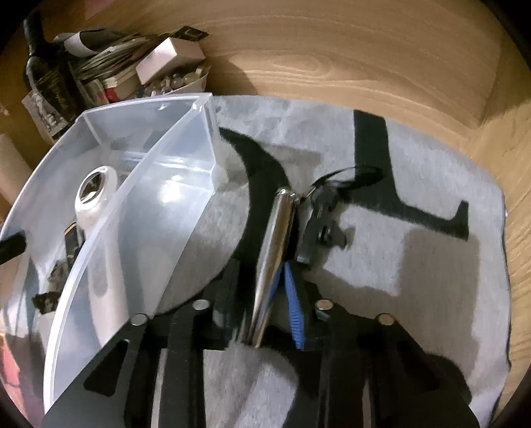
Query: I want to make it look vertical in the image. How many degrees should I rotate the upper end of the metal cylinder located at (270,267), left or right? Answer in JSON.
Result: {"turn": "left", "degrees": 12}
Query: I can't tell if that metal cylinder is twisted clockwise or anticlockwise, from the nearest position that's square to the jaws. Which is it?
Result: Clockwise
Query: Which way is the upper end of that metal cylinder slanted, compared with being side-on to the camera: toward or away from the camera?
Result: Away
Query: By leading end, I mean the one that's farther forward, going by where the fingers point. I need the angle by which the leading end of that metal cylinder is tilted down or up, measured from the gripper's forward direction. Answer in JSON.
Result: {"direction": "up", "degrees": 46}
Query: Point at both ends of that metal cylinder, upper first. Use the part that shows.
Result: (285,188) and (252,346)
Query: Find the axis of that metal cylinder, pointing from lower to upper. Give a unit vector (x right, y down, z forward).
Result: x=0.20, y=-0.85, z=0.49
